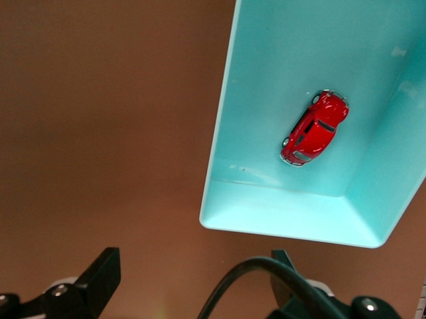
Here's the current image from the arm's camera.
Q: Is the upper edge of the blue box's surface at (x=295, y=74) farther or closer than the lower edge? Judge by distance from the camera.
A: closer
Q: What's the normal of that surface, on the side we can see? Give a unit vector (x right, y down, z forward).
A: [0.02, 0.43, -0.90]
